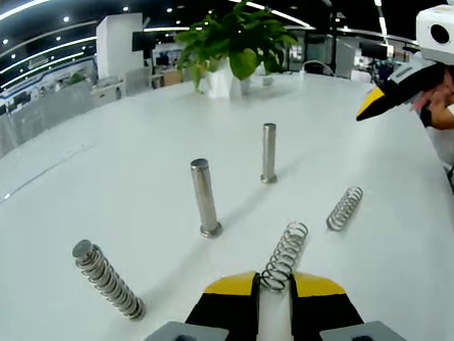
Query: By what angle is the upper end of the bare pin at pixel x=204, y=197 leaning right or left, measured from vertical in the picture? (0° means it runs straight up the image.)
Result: 10° left.
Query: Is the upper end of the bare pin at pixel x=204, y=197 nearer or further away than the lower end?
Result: Nearer.
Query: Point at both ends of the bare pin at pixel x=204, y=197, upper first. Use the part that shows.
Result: x=198, y=158 and x=211, y=236
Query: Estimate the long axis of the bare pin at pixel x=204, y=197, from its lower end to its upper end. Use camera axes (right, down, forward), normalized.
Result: (-0.06, -0.86, -0.51)
